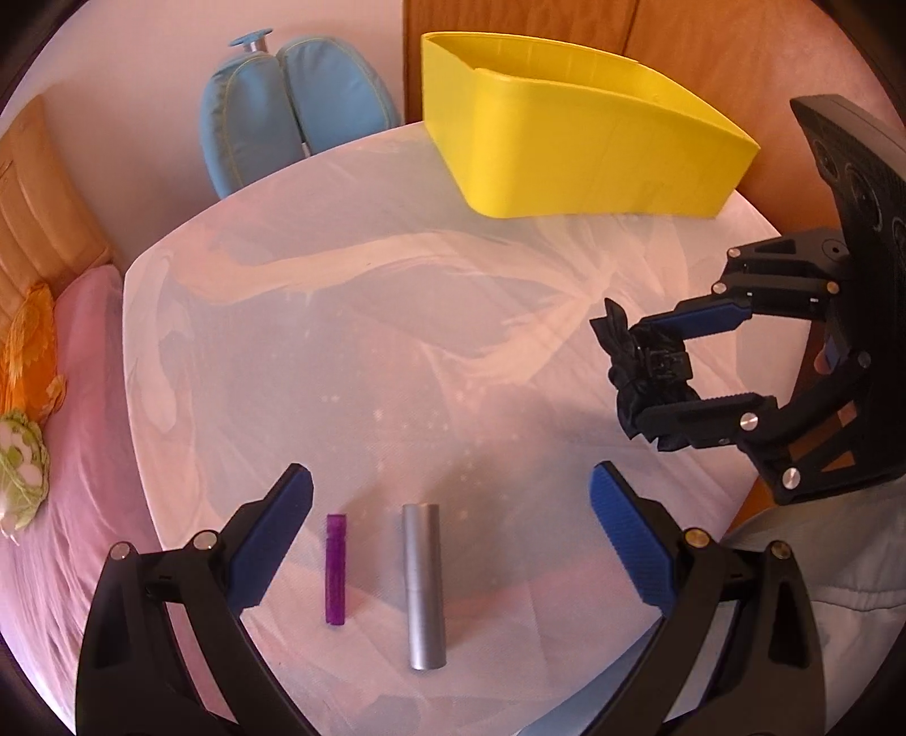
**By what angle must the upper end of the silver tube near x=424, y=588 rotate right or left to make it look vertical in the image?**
turn it 4° right

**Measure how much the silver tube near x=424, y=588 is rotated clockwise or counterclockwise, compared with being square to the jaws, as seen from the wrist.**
5° counterclockwise

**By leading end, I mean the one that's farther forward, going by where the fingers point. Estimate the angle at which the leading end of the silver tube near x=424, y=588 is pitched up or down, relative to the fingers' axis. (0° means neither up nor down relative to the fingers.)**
49° up

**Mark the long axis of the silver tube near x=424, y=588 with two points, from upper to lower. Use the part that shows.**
x=419, y=504 and x=431, y=669

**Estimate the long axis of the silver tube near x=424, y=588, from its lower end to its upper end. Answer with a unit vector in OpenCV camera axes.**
x=-0.07, y=-0.89, z=0.44

